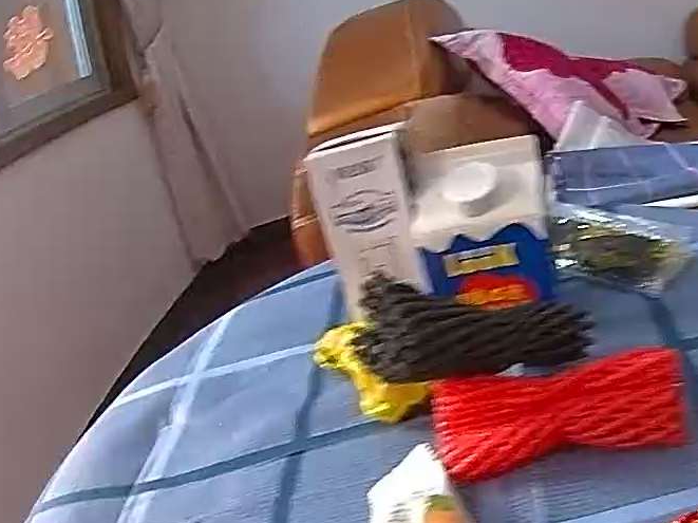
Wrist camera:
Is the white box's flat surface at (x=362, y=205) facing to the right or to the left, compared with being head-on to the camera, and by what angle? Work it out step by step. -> Normal (right, down, forward): x=-0.26, y=0.39, z=-0.88
Result: 15 degrees to the left
